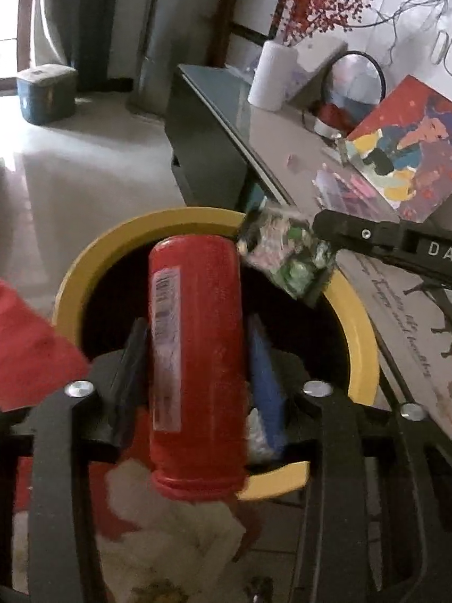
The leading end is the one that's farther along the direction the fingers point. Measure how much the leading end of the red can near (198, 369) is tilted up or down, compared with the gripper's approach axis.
up by 42 degrees
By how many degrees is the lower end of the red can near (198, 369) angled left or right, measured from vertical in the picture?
0 degrees
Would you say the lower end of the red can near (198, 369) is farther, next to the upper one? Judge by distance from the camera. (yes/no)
no
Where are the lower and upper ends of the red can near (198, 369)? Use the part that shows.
(198, 501) and (197, 235)
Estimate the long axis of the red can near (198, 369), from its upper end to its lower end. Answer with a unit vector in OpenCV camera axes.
[0.05, 0.92, -0.40]
